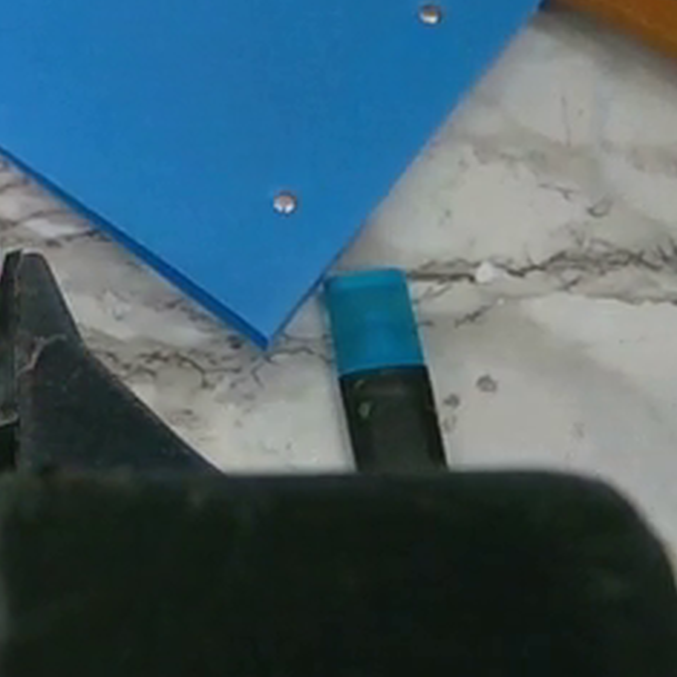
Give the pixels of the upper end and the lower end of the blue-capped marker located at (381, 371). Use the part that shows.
(359, 272) and (404, 473)
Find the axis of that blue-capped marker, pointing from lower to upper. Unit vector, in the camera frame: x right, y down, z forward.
(-0.18, -0.94, 0.29)
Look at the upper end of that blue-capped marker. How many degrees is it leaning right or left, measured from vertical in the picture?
13 deg left
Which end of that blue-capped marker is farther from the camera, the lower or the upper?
the upper end
